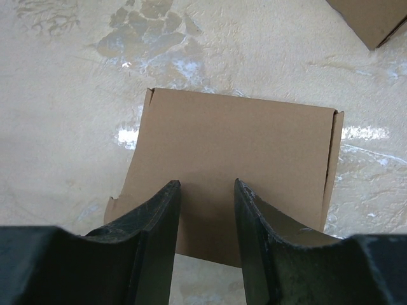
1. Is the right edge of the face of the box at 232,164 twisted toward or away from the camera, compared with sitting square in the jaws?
toward
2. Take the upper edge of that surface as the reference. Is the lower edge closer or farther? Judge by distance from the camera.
closer
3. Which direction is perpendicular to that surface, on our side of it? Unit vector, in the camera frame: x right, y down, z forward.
x=-0.16, y=-0.19, z=-0.97
